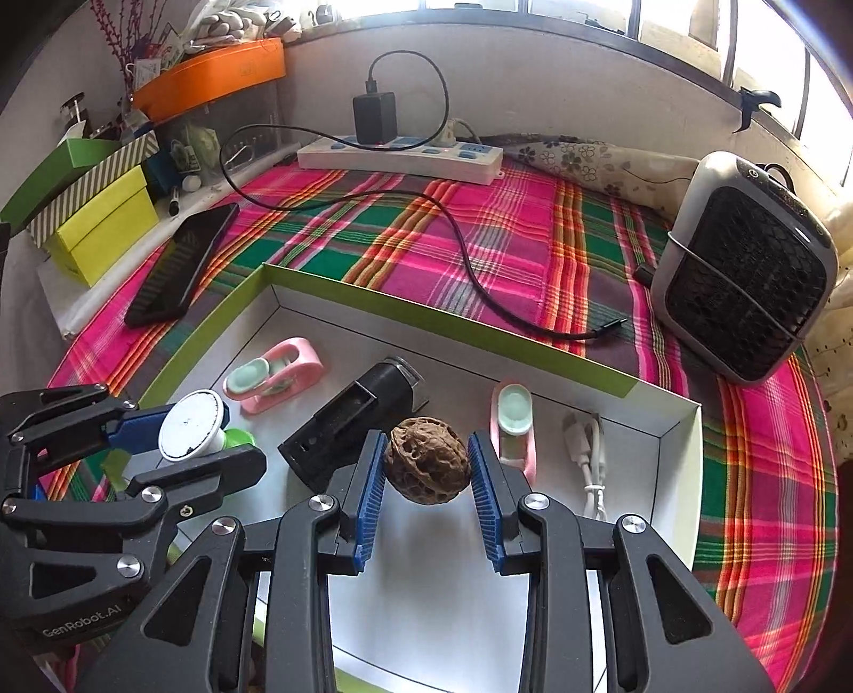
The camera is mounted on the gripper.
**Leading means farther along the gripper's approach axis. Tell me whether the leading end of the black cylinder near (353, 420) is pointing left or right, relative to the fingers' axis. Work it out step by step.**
Ends: right (413, 368); left (293, 472)
Axis, left to right (right, down, forward): [0.68, -0.58, 0.44]
Fingers: [-0.01, -0.22, 0.97]
Result: right

